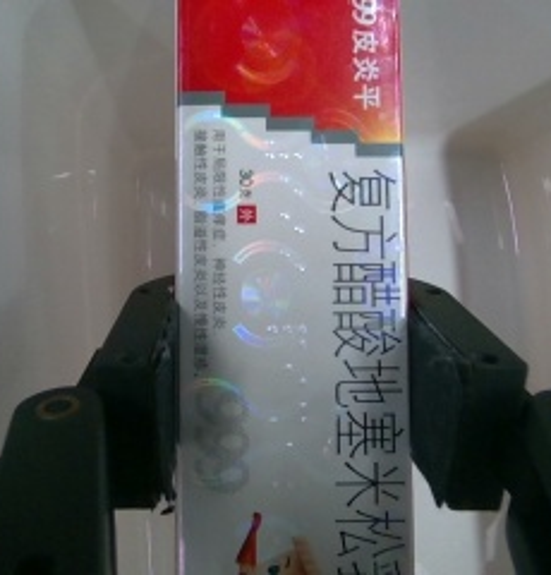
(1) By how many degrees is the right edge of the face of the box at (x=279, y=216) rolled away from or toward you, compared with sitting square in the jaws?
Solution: 2° toward.
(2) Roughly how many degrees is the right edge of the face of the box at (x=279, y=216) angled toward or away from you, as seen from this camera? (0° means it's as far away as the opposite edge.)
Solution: 3° away.
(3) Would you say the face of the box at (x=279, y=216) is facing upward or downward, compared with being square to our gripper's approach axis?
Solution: Up.
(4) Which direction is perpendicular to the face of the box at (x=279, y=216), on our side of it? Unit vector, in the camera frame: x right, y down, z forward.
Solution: (0.05, 0.02, -1.00)
